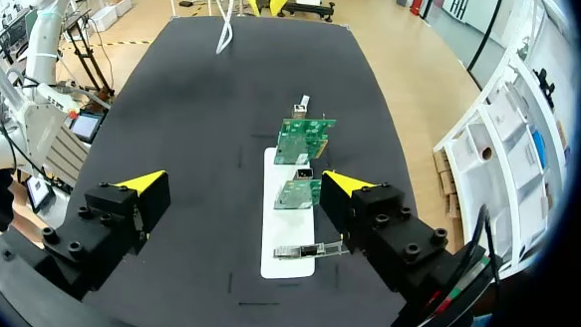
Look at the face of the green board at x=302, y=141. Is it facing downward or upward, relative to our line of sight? down
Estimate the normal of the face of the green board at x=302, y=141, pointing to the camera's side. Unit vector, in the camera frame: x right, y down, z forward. x=0.05, y=0.90, z=-0.44
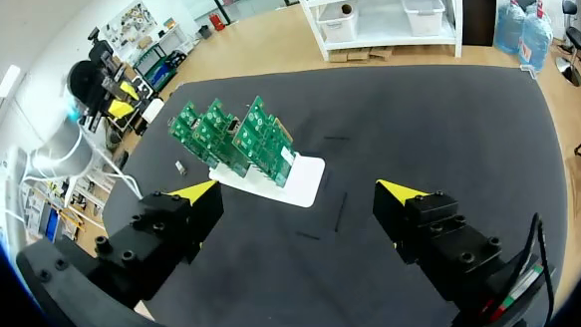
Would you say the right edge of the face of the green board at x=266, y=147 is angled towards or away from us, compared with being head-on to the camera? away
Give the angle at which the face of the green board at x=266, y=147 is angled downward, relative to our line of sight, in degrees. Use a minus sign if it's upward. 8
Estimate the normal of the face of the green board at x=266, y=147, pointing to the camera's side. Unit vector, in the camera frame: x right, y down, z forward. x=0.84, y=0.12, z=-0.54
